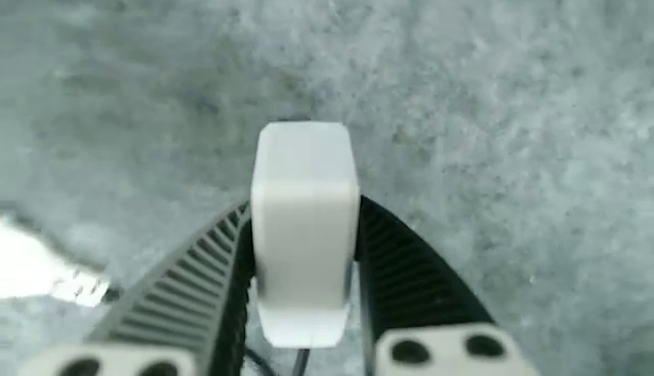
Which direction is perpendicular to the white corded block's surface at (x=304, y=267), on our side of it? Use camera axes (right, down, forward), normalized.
(0.02, 0.55, -0.83)
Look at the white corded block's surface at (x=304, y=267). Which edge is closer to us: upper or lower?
Upper.
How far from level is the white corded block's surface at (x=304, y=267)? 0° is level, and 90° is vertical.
4 deg.
